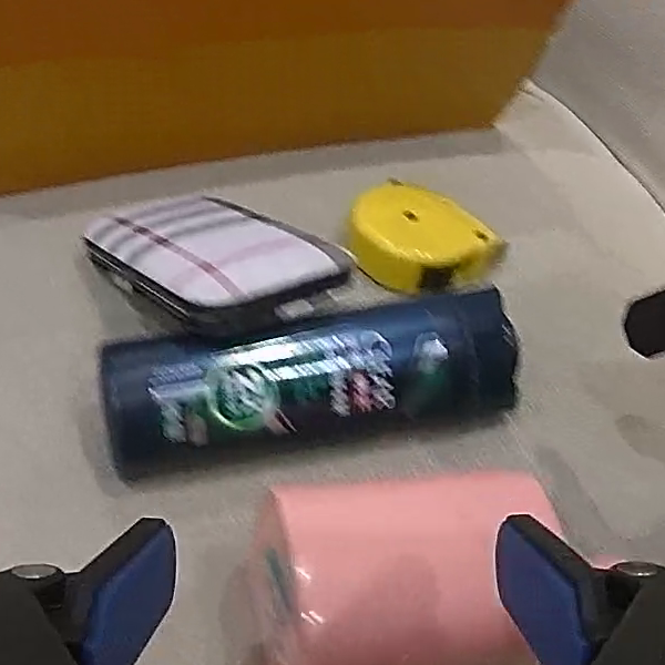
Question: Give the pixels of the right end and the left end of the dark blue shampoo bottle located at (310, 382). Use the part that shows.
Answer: (518, 341) and (103, 422)

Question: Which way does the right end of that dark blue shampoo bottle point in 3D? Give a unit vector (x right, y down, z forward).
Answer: [0.93, -0.17, 0.32]

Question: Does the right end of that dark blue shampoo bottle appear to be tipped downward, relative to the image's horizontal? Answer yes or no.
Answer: no

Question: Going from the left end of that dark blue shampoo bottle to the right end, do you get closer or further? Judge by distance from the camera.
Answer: further

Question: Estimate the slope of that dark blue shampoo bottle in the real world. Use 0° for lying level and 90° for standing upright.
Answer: 1 degree

